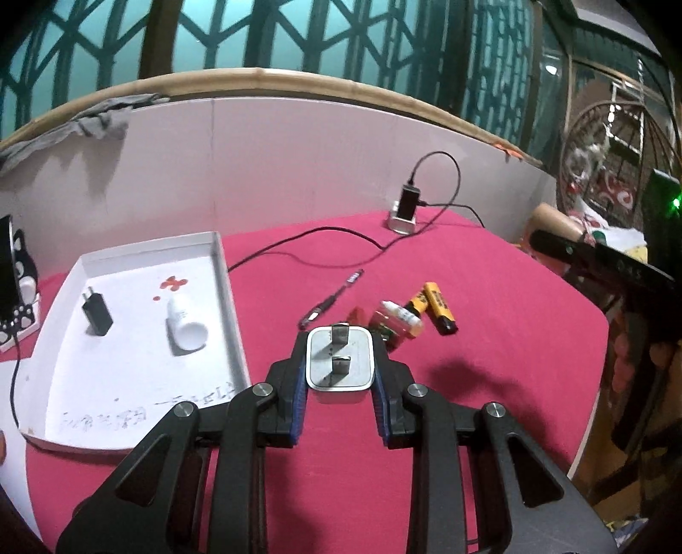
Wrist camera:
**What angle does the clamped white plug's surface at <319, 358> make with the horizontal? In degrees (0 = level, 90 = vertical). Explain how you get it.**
Normal (right, down, forward): x=0.00, y=-0.70, z=-0.71
Up: x=0.12, y=-0.81, z=-0.57
Result: 12°

